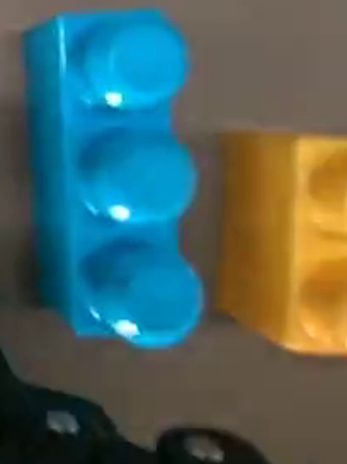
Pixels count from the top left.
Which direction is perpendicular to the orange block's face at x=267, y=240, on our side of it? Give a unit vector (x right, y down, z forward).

x=-0.89, y=0.02, z=-0.45

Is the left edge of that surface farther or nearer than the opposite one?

Farther.

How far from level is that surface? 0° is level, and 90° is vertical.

89 degrees.

